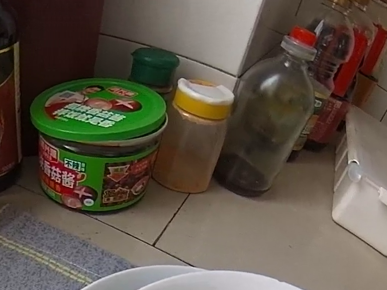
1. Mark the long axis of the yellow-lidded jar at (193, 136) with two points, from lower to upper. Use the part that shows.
(179, 192) and (207, 81)
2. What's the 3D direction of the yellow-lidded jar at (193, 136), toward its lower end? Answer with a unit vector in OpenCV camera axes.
x=-0.23, y=0.88, z=0.41
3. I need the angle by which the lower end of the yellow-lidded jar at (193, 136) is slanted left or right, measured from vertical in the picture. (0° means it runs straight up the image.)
14° left
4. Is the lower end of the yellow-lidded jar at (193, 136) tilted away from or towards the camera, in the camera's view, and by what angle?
24° away from the camera
